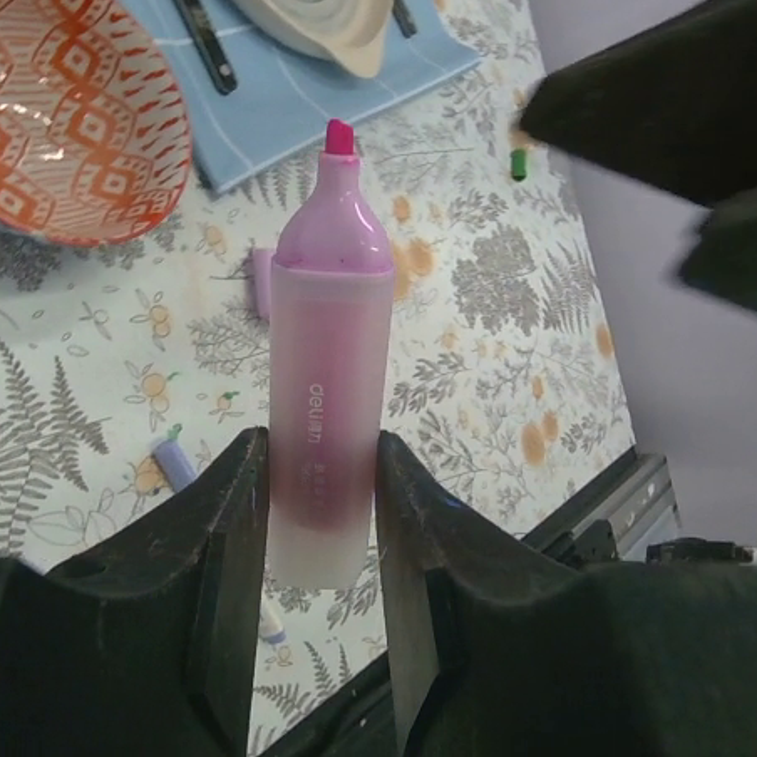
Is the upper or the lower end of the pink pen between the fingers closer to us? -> The upper end
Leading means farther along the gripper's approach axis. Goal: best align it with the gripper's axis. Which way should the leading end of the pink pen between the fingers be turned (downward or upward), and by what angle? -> Turn it downward by 62 degrees
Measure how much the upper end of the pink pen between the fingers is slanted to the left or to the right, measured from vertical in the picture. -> To the right by 3 degrees
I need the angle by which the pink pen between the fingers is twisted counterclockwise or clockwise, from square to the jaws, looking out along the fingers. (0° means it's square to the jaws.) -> Clockwise by 3 degrees
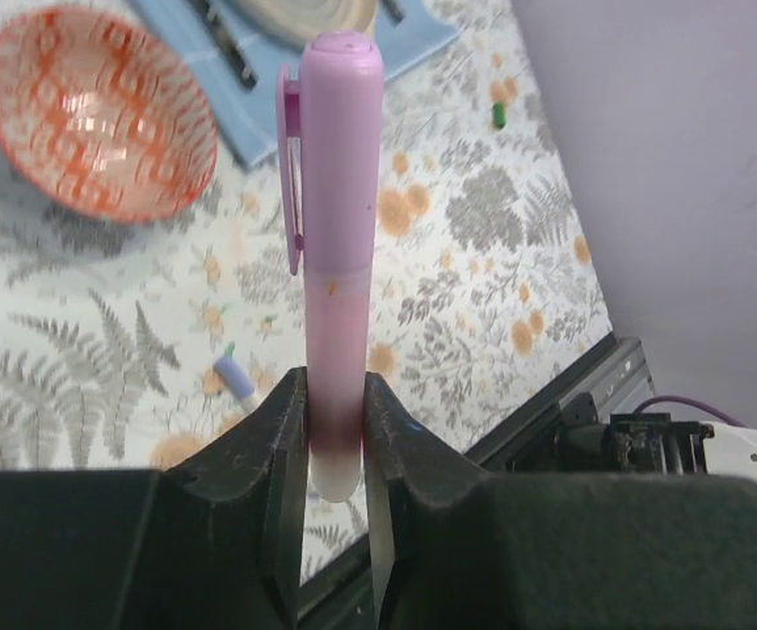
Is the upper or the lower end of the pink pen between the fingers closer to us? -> The upper end
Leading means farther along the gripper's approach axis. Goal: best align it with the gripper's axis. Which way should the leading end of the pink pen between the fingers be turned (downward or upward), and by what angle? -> Turn it downward by 75 degrees
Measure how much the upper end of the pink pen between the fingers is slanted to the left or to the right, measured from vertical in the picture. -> 0 degrees
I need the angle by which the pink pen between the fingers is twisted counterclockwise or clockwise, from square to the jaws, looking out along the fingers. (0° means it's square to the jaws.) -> 0 degrees
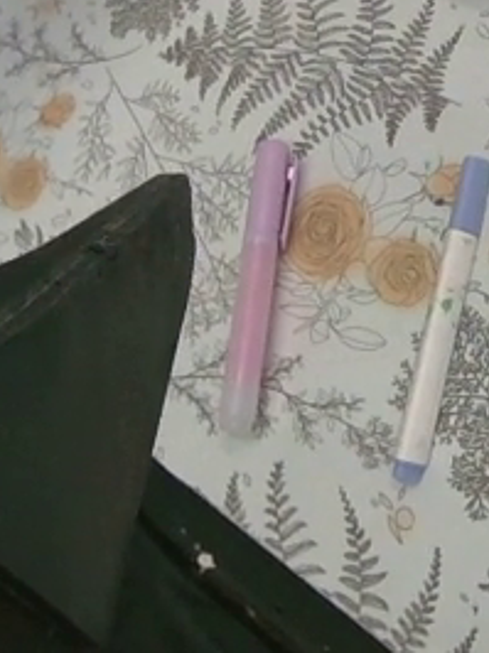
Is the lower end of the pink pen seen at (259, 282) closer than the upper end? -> Yes
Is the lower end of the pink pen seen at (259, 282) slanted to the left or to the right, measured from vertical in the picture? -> To the left
